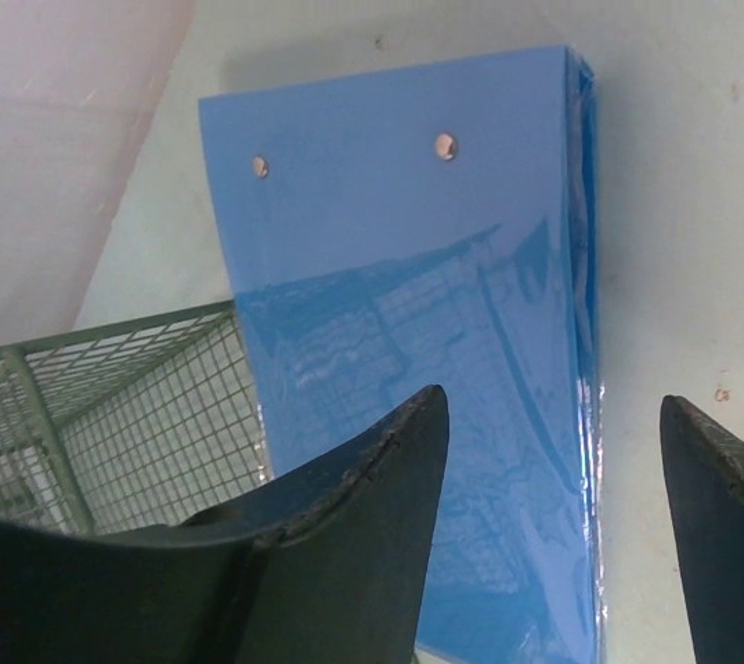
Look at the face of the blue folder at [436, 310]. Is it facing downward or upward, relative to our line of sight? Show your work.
Normal (right, down, forward): x=-0.69, y=0.30, z=-0.66
Result: down
